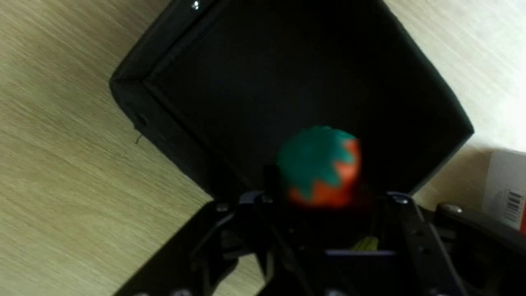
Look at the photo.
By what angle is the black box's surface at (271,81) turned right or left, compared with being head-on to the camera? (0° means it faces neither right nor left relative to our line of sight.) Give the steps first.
Normal (right, down, forward): [0.07, 0.21, -0.97]
Result: right by 6 deg
